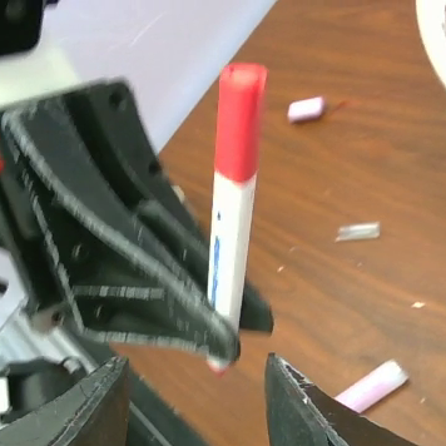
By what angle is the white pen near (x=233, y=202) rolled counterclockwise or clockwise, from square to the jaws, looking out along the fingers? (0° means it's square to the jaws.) Clockwise by 1 deg.
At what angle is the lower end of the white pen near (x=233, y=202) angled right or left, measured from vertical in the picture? Left by 4 deg.
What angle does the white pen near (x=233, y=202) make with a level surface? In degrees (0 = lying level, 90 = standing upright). 54 deg.
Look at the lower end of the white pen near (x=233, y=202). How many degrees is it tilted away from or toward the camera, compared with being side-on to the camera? Away by 33 deg.
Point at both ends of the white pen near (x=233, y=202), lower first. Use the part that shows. (x=223, y=327) and (x=243, y=63)
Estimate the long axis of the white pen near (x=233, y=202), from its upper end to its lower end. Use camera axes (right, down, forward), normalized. [-0.05, 0.83, 0.55]
